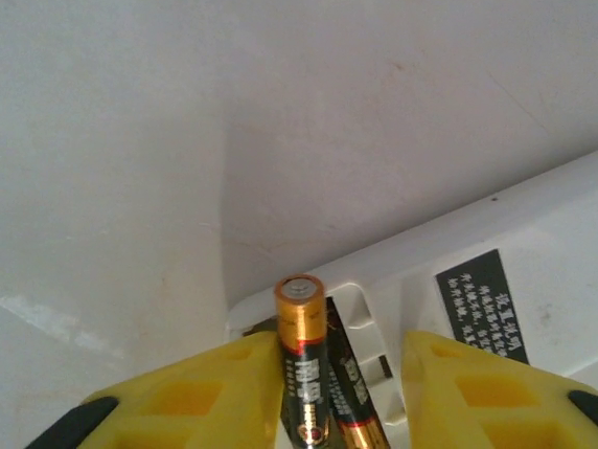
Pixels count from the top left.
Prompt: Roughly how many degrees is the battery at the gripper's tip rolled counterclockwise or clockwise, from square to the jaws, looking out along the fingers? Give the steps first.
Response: Ends: upper 297,274; lower 310,448
Axis, lower to upper (right, down, forward): x=-0.07, y=-0.92, z=-0.38
Fingers: x=0.08, y=-0.49, z=0.87
Result: 1 degree counterclockwise

